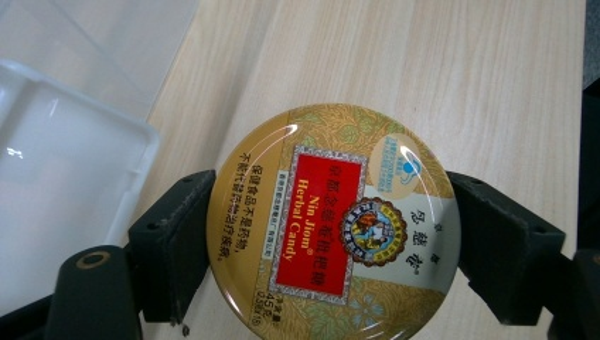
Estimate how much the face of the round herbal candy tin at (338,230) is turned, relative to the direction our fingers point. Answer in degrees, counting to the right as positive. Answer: -3
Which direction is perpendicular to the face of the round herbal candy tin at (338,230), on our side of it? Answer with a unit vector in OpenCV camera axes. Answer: [-0.05, -0.13, -0.99]
